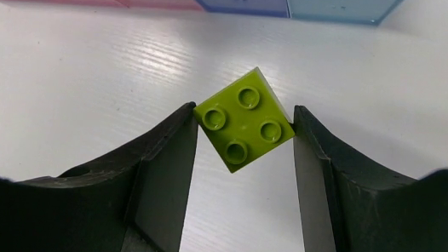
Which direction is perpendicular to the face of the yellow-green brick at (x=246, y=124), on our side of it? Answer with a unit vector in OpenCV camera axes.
[-0.12, 0.15, -0.98]
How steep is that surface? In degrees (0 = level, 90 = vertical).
8 degrees
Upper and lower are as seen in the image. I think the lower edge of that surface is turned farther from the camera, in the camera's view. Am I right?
Yep
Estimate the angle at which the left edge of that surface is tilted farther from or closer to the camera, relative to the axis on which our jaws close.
Farther from the camera by 1 degree
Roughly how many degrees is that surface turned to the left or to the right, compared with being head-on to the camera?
To the left by 3 degrees
